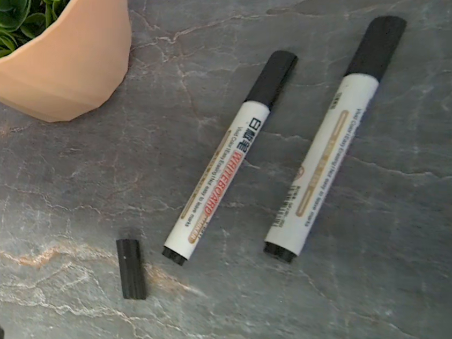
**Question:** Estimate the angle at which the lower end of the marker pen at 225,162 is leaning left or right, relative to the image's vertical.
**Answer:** Left by 29 degrees

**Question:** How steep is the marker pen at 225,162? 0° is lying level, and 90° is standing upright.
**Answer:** 1 degree

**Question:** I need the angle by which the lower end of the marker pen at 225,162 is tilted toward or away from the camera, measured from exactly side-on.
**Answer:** Toward by 17 degrees

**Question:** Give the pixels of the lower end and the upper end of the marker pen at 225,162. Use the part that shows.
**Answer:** 172,260 and 286,51

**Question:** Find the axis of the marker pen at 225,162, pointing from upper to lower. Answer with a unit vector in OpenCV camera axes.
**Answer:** x=-0.42, y=0.87, z=-0.26

